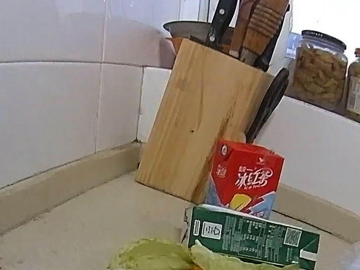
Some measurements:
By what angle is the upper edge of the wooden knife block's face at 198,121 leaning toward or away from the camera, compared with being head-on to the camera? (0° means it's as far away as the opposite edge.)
3 degrees toward the camera
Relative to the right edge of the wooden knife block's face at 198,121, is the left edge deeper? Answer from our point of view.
yes
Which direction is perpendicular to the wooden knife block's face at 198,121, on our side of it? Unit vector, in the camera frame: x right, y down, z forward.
[-0.44, 0.08, -0.89]
